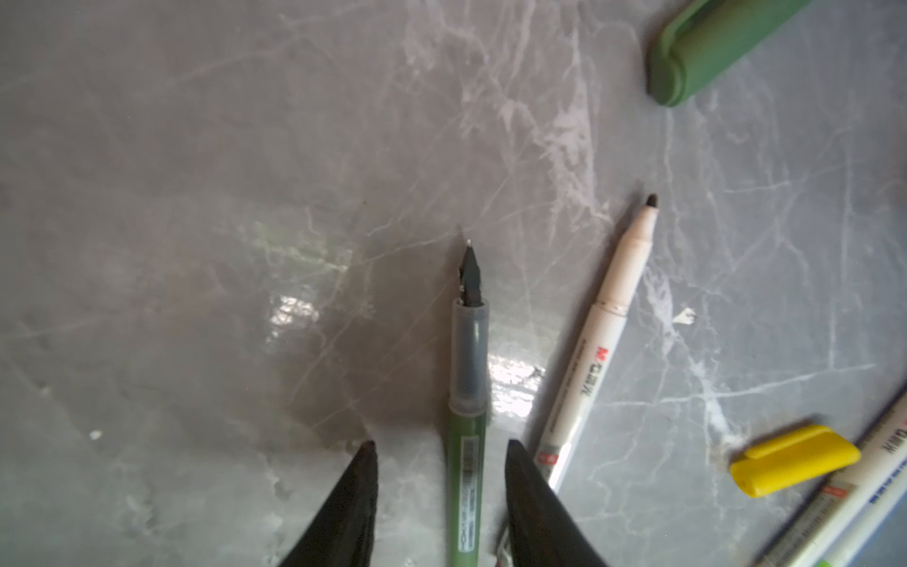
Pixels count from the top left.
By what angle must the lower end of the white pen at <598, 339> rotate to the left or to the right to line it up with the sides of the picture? Turn it 21° to the right
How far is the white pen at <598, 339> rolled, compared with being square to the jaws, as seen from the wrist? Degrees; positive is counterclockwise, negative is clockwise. -18
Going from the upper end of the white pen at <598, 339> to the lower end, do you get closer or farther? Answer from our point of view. Farther
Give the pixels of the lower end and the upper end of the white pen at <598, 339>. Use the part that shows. <542, 482> and <655, 194>
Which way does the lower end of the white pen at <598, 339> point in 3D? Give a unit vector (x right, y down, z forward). (-0.30, 0.94, 0.19)
